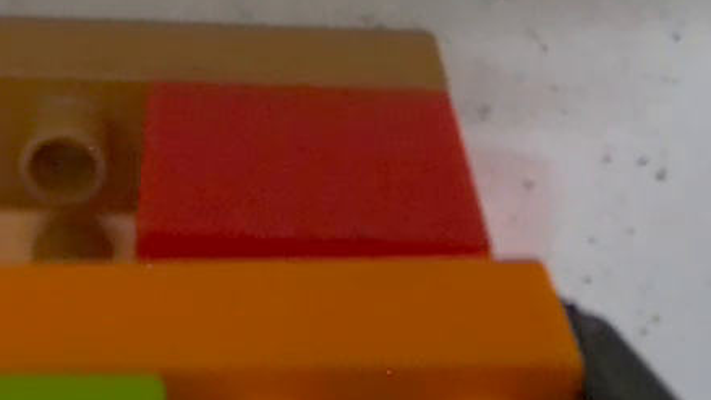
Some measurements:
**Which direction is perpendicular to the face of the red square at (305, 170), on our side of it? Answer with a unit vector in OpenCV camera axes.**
[0.09, -0.70, -0.71]

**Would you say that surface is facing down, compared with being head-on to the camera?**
nope

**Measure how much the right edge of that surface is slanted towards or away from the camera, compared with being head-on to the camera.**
5 degrees away

